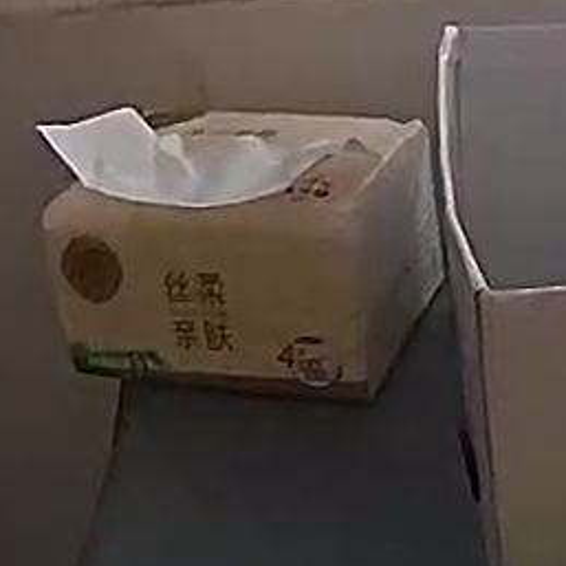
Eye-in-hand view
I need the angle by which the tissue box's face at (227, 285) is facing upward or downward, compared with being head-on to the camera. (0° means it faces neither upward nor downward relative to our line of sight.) down by 31 degrees
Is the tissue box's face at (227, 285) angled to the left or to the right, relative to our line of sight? left
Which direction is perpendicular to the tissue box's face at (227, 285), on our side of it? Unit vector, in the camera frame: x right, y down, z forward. (-0.35, 0.48, -0.81)
